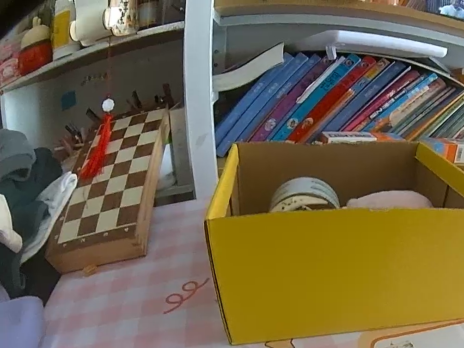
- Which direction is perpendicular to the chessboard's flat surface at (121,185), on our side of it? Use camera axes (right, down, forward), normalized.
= x=-0.11, y=-0.72, z=-0.68
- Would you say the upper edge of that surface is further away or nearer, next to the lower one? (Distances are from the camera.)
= further away
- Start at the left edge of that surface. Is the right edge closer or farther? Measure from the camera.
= closer
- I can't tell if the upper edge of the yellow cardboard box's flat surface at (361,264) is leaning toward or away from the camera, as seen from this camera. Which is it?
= toward the camera
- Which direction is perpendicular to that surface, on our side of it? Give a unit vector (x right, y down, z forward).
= x=-0.08, y=0.33, z=-0.94
